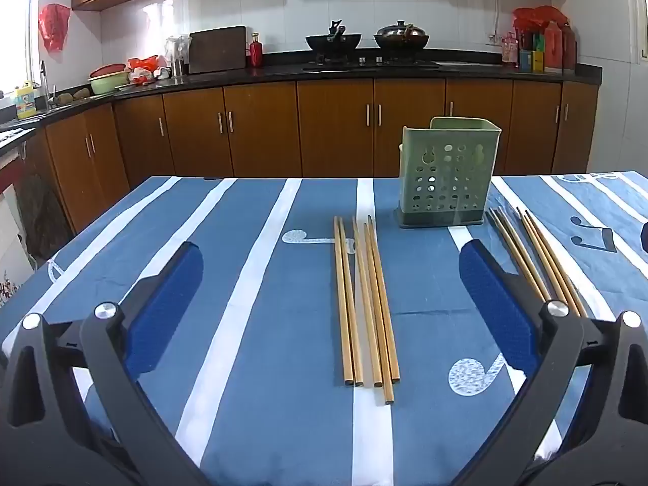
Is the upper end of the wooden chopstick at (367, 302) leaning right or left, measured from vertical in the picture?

left

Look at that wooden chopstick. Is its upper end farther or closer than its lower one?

farther

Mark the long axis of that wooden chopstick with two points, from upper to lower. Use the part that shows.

(354, 216) and (378, 387)

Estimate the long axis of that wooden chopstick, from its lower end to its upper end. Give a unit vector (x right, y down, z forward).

(0.01, -0.58, 0.81)

